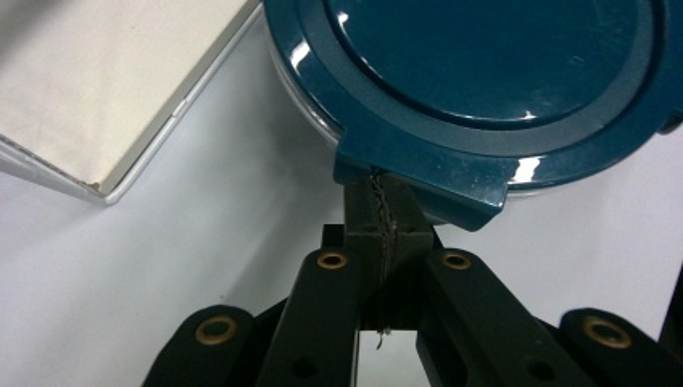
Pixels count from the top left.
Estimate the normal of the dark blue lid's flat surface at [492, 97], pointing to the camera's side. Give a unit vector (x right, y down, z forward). x=0.05, y=-0.22, z=-0.98
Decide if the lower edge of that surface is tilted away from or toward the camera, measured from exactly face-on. toward
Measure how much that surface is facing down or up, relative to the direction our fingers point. up by 30°
